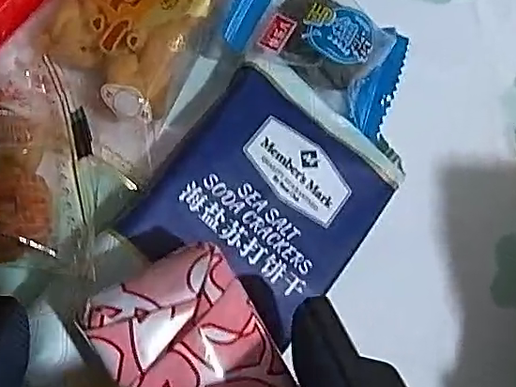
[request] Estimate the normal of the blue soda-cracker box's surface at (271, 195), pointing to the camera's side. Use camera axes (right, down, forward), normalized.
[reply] (0.36, -0.17, -0.92)
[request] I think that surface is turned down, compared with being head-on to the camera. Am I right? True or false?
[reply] false
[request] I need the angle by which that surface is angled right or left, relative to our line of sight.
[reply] 23° right
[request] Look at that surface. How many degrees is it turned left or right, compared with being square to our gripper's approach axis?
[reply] 13° right
